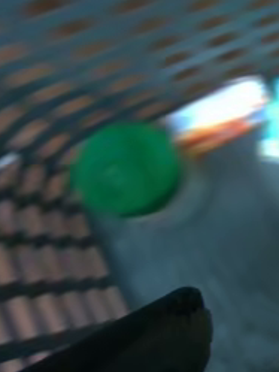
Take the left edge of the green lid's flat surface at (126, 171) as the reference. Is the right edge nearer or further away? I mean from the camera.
nearer
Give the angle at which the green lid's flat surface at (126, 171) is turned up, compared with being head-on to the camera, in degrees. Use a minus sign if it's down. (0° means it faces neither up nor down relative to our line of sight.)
12
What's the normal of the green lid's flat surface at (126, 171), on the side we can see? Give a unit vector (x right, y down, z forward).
[-0.30, -0.18, -0.94]
